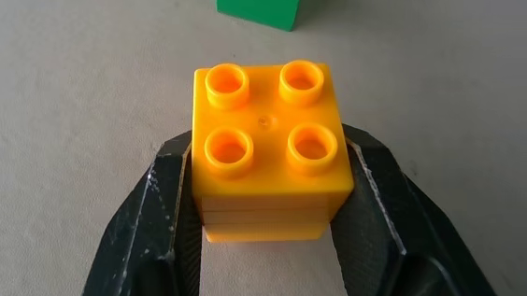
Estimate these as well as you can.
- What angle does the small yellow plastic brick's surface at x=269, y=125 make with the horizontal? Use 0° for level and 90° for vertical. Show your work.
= Normal (right, down, forward): [0.03, -0.42, -0.91]
Up: [0.08, -0.39, -0.92]
Result: 4 degrees
